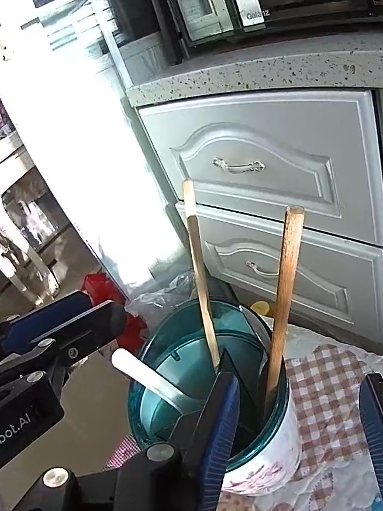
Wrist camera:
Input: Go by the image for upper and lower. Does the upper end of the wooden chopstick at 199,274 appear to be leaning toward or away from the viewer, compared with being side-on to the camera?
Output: toward the viewer
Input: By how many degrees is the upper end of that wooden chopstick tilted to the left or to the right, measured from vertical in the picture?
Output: to the left by 9°
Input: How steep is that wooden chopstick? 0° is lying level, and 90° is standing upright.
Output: 62°
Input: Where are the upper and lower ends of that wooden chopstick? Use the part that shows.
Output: 187,179 and 216,368
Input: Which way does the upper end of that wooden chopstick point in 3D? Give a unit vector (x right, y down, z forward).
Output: x=-0.15, y=-0.97, z=-0.21
